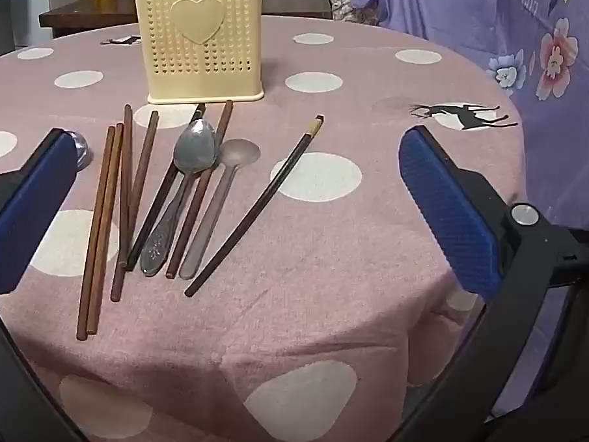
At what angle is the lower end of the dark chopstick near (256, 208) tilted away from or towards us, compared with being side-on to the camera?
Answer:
47 deg towards
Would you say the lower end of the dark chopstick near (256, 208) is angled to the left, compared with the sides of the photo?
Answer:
yep
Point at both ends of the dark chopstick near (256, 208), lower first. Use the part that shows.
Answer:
(186, 295) and (322, 116)
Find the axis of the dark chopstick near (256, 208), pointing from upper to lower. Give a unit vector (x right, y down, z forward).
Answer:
[-0.35, 0.62, -0.70]
